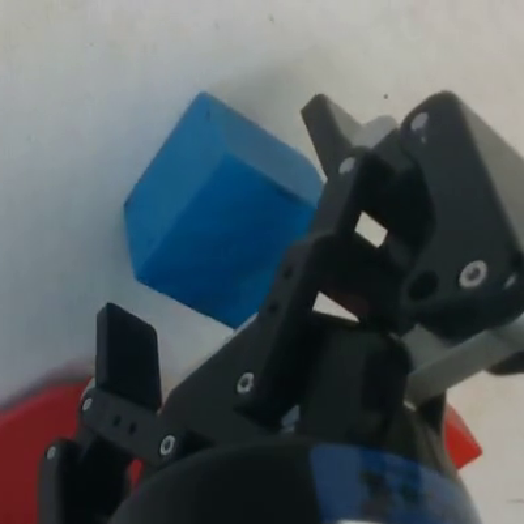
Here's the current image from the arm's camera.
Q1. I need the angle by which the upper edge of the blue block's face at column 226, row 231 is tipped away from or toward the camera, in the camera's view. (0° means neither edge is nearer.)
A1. 34 degrees toward the camera.

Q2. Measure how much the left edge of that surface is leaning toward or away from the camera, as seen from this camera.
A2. 0 degrees.

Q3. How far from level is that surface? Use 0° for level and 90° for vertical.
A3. 12 degrees.

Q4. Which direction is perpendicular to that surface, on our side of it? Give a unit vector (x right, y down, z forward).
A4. [0.03, 0.58, -0.81]

